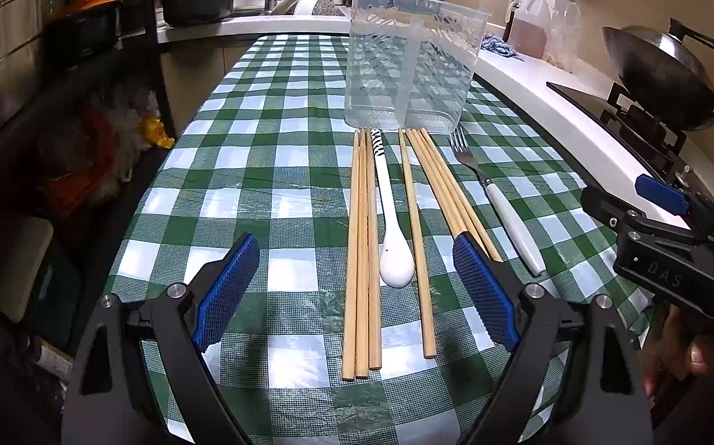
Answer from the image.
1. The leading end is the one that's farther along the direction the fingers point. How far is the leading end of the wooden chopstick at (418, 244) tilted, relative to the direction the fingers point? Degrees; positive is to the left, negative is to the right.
-3
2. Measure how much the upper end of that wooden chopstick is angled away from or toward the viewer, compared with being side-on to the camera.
43° away
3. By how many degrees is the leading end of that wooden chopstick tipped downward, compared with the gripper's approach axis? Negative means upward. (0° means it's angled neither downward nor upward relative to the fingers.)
-21
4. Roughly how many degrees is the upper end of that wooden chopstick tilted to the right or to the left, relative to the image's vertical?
8° left
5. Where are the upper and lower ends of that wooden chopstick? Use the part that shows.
(399, 129) and (430, 358)
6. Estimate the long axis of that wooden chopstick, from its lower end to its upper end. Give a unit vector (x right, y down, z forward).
x=0.04, y=-0.76, z=0.65
